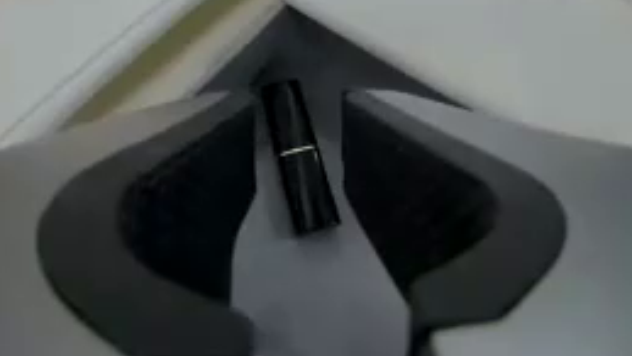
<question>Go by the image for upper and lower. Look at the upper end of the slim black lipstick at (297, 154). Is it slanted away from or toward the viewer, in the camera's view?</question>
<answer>Away from the viewer</answer>
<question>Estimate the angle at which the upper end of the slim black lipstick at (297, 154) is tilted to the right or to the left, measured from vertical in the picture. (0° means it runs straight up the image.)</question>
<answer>14 degrees to the left</answer>
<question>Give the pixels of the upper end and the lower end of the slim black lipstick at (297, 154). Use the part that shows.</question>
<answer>(278, 79) and (317, 233)</answer>
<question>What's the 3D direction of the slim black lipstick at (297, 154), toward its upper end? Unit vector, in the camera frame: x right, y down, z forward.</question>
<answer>x=-0.26, y=-0.96, z=0.11</answer>
